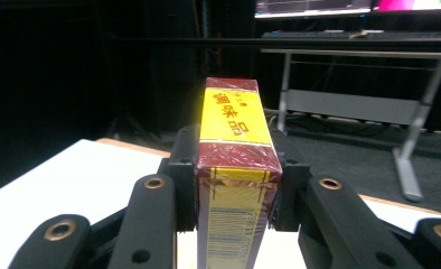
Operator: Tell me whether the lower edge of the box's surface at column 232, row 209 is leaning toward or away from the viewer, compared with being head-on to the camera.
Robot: away
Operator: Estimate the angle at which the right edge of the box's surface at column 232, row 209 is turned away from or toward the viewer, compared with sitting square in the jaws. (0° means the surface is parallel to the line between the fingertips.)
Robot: 2° toward
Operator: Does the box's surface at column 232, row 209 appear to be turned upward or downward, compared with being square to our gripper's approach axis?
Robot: down
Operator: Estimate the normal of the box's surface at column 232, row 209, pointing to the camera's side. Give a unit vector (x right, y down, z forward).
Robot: [0.02, 0.63, -0.78]
